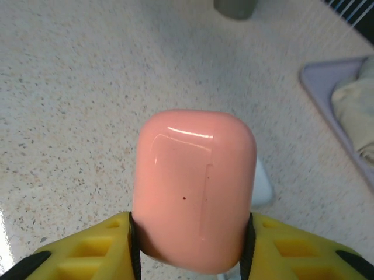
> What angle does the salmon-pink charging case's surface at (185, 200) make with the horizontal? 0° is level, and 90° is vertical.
40°
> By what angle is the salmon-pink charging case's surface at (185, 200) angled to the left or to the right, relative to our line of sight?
14° left
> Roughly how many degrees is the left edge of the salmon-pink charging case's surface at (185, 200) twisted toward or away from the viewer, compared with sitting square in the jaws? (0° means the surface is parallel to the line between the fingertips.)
12° away
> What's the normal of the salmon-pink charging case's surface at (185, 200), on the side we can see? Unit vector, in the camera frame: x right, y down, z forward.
x=-0.23, y=0.07, z=-0.97
